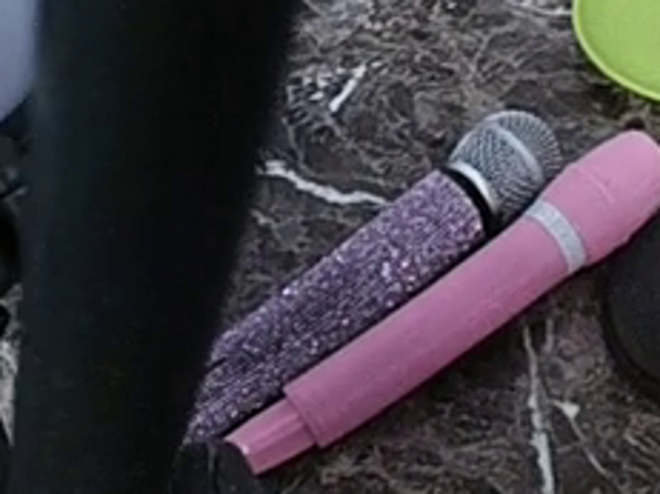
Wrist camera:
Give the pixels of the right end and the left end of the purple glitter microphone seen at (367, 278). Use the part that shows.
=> (549, 128) and (176, 416)
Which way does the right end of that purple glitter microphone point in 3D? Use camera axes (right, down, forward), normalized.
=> [0.78, -0.58, 0.23]
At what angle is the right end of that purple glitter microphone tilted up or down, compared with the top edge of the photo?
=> up by 38 degrees
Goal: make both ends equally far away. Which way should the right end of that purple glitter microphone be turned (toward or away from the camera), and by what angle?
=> turn it toward the camera by 15 degrees
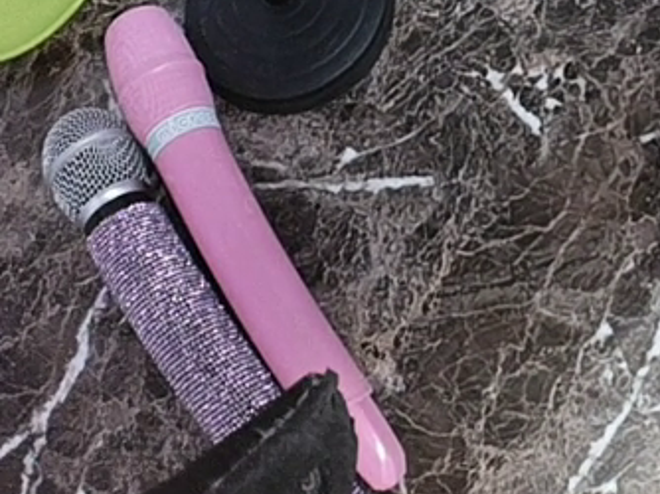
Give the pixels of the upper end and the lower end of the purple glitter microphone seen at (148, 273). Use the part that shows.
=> (68, 113) and (247, 422)
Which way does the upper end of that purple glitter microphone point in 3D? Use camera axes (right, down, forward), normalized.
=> [-0.57, -0.80, 0.17]
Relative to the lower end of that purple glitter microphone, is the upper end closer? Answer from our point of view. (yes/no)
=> no
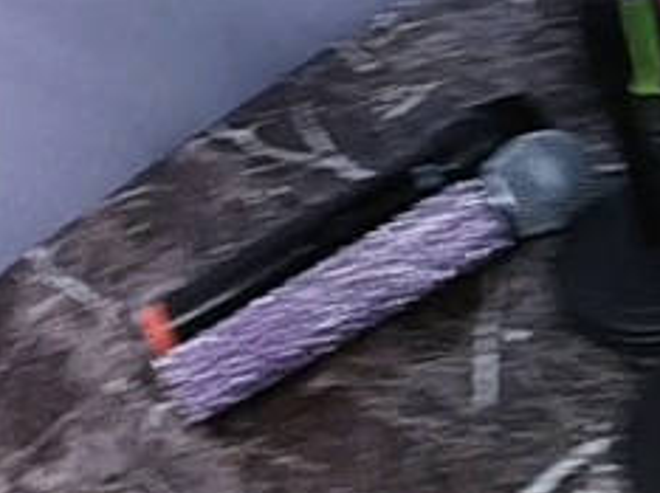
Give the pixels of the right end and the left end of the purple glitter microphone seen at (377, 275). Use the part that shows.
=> (586, 154) and (169, 398)
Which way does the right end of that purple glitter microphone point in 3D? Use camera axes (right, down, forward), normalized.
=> [0.87, -0.49, -0.05]
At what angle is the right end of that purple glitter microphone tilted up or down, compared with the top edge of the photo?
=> up by 30 degrees
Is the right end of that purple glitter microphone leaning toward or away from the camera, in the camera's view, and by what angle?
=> toward by 1 degree
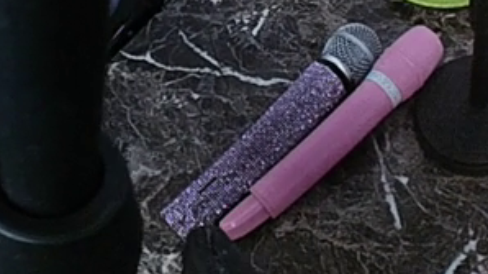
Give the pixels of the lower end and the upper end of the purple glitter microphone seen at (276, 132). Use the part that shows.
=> (174, 229) and (370, 28)
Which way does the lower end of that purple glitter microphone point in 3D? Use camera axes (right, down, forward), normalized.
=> [-0.70, 0.68, -0.20]
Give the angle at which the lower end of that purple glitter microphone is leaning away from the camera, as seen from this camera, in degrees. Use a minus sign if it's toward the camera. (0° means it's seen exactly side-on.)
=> -15
